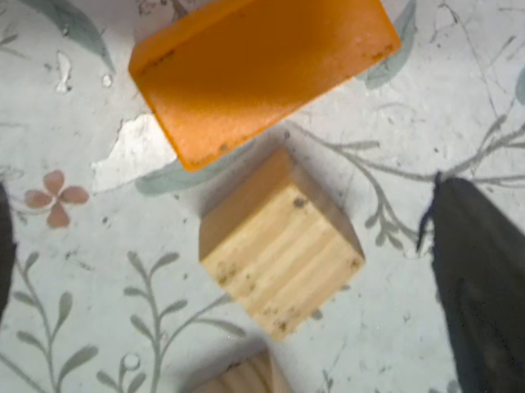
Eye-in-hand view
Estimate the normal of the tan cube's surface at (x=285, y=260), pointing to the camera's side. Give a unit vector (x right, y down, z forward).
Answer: (0.11, 0.58, -0.81)
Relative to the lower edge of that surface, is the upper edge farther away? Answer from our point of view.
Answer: no
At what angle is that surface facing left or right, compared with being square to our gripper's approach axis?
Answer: right by 3 degrees
